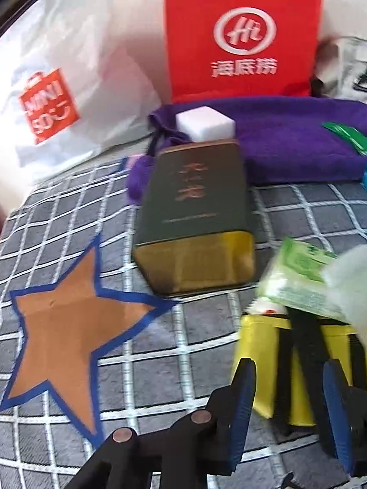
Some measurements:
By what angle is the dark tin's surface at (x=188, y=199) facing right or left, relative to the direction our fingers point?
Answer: 6° right
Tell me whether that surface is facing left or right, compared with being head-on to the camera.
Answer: left
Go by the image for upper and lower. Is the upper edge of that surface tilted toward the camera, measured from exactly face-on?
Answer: no
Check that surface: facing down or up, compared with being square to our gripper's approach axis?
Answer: up
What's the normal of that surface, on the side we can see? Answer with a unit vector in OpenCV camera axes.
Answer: (-0.24, -0.65, -0.73)
